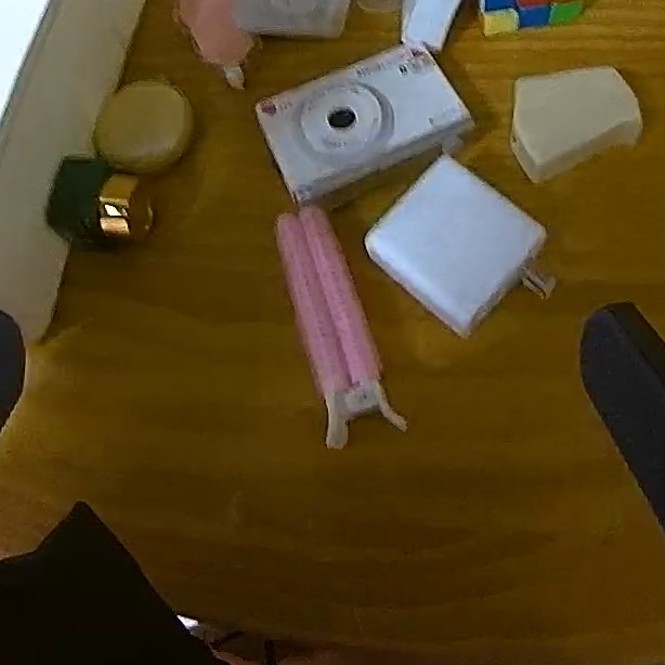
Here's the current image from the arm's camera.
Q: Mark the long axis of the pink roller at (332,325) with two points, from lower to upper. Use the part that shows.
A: (366,440) and (299,209)
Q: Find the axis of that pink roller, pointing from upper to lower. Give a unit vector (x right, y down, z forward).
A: [0.27, 0.93, -0.24]
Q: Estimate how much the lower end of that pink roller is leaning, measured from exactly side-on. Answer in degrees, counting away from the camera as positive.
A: -15
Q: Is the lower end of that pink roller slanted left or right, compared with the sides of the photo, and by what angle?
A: 16° right.
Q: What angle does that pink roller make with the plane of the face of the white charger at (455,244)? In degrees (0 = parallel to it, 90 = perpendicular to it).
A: 1°.
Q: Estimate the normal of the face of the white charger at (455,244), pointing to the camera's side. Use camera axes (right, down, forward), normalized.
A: [-0.16, -0.18, -0.97]
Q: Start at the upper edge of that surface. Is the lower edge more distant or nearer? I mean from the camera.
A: Nearer.
